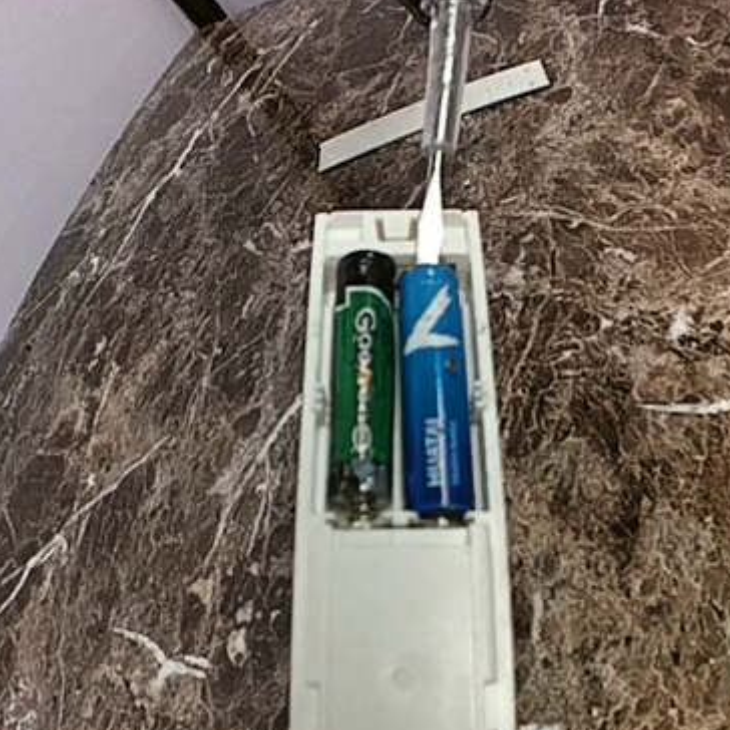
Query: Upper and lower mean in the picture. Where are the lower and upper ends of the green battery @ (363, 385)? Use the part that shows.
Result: (360, 520) and (366, 251)
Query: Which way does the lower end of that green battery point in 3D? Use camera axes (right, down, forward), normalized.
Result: [-0.02, 0.86, -0.51]
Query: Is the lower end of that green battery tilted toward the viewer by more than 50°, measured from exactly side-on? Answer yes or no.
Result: No
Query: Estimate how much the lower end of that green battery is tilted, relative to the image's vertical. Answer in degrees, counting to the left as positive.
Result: 1
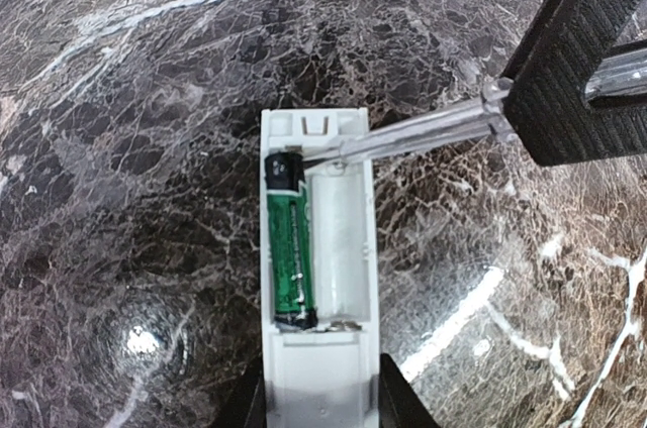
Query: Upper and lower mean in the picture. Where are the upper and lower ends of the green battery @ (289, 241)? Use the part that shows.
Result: (284, 152) and (296, 330)
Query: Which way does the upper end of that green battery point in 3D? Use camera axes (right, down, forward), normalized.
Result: [-0.09, -0.97, 0.23]
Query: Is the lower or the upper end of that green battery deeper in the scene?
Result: The upper end
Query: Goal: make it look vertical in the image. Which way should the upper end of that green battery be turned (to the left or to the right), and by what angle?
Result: Turn it 4° to the right
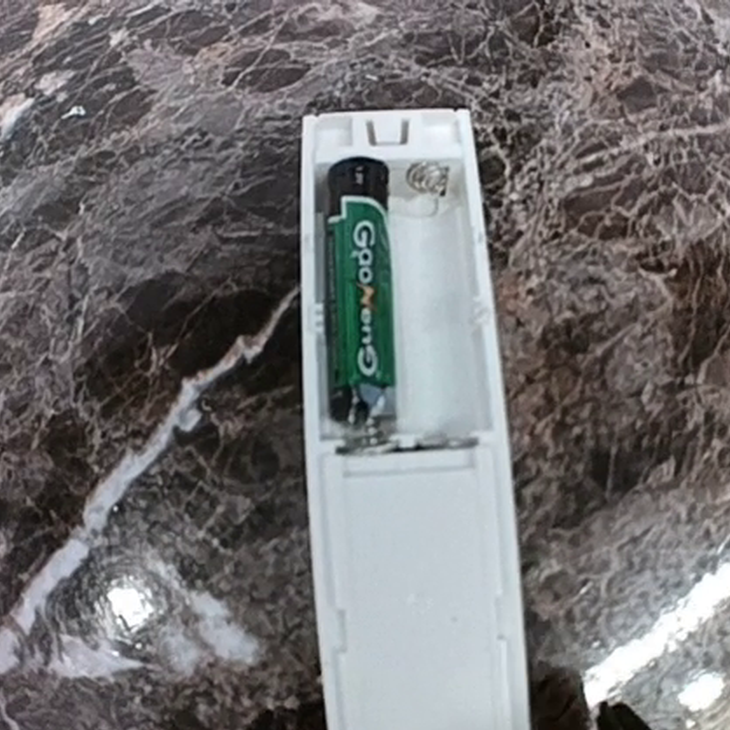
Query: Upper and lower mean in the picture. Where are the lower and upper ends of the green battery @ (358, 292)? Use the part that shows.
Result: (361, 427) and (358, 157)
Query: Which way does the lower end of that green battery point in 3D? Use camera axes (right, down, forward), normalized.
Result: [0.03, 0.97, -0.23]
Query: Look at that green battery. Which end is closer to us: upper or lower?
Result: The lower end
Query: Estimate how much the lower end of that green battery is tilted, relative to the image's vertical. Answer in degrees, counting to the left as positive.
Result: -1
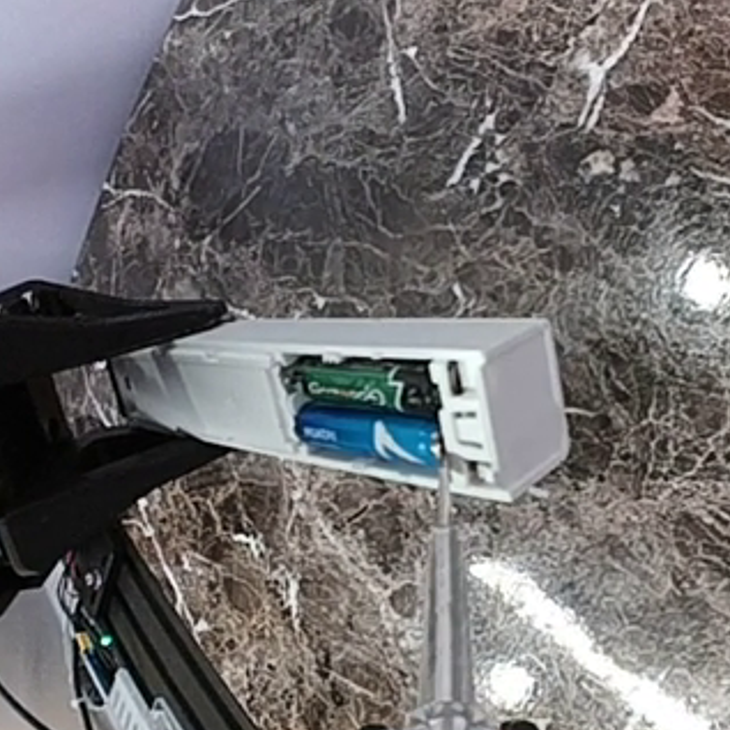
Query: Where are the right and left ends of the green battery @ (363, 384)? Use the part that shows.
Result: (440, 393) and (285, 376)
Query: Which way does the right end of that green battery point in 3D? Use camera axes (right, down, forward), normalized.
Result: [0.69, 0.06, -0.72]
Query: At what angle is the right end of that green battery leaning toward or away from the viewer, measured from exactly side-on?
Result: 47° toward the viewer
